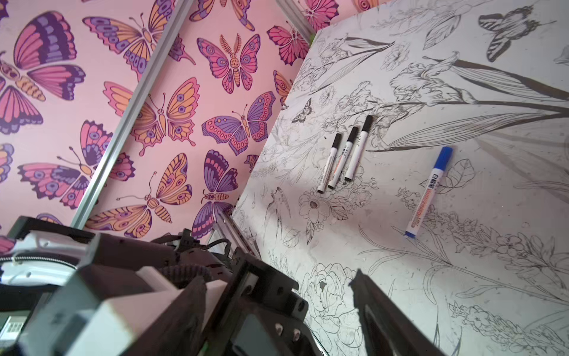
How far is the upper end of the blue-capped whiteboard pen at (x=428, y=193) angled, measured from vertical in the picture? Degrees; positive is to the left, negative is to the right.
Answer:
-24
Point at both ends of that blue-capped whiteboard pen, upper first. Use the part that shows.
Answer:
(x=449, y=146) and (x=409, y=237)
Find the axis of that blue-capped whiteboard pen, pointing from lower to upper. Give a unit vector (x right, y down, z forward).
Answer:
[0.44, -0.90, 0.02]
